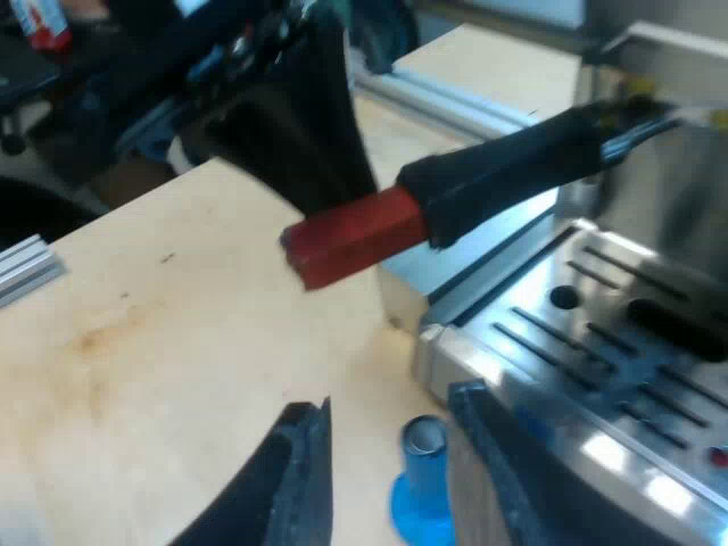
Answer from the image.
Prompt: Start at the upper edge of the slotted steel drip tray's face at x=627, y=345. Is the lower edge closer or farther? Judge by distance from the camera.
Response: closer

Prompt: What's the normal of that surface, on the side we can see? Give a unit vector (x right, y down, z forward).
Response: x=-0.16, y=-0.73, z=-0.67

